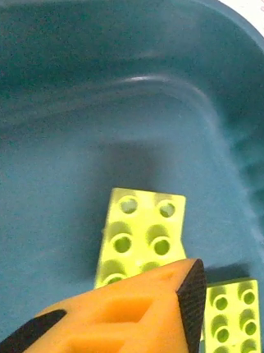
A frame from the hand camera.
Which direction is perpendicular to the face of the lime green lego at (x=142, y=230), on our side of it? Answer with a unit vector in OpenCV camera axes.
(0.05, -0.14, -0.99)
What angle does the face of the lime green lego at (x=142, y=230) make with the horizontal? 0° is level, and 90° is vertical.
3°
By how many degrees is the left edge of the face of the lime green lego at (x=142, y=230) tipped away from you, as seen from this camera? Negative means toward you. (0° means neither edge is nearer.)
-5
